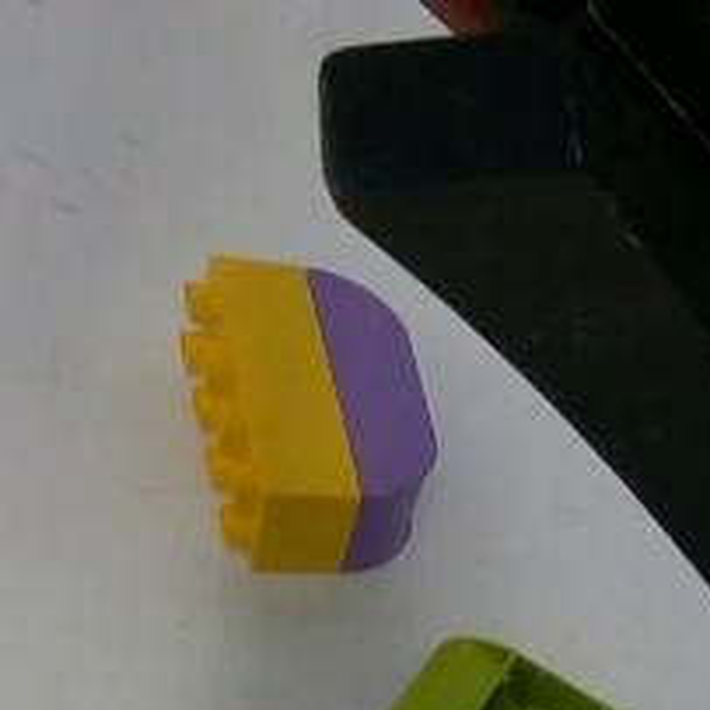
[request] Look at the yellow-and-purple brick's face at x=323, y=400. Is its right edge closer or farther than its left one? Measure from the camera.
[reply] farther
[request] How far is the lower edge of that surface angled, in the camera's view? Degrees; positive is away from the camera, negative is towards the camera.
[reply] -38
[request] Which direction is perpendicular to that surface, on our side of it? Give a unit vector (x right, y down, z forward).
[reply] (0.18, -0.63, -0.76)
